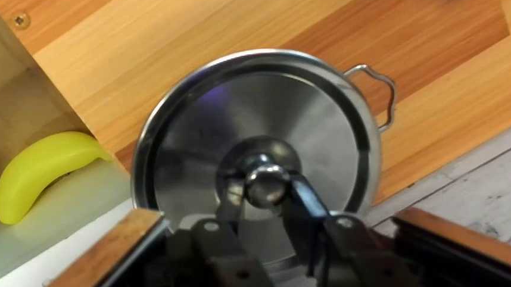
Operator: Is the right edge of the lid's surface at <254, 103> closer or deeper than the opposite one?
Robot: Deeper
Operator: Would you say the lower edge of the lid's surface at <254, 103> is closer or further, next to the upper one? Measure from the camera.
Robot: Further
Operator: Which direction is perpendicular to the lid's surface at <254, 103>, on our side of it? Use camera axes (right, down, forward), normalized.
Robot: (0.22, 0.32, -0.92)
